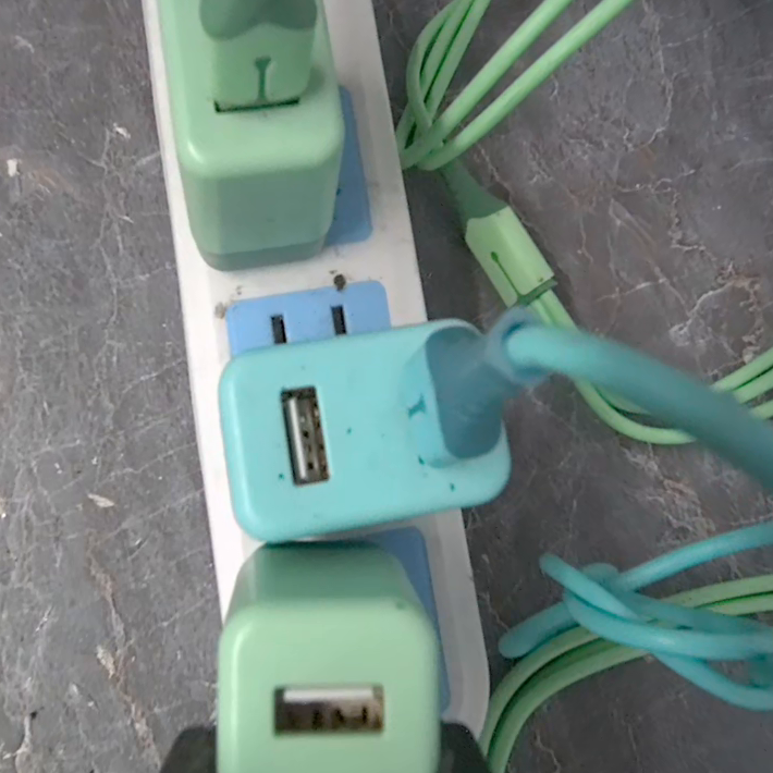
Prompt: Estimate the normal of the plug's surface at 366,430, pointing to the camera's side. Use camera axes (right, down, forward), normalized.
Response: x=0.07, y=-0.13, z=-0.99

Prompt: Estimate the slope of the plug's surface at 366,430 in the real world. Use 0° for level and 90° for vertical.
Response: 5 degrees.

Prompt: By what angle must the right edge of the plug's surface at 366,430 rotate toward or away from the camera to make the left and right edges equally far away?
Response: Turn it toward the camera by 3 degrees.

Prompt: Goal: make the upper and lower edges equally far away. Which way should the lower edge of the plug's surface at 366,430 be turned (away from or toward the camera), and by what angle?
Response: Turn it away from the camera by 4 degrees.

